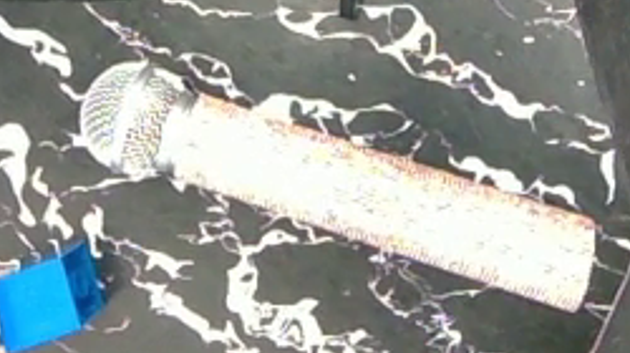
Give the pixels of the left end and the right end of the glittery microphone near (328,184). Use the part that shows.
(83,101) and (591,270)
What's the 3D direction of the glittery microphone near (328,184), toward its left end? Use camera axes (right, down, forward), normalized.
[-0.96, -0.29, 0.05]
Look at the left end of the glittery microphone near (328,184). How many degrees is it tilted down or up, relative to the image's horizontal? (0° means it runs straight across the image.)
18 degrees up
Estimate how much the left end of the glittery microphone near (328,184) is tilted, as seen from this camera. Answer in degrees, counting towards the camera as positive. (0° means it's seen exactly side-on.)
-2
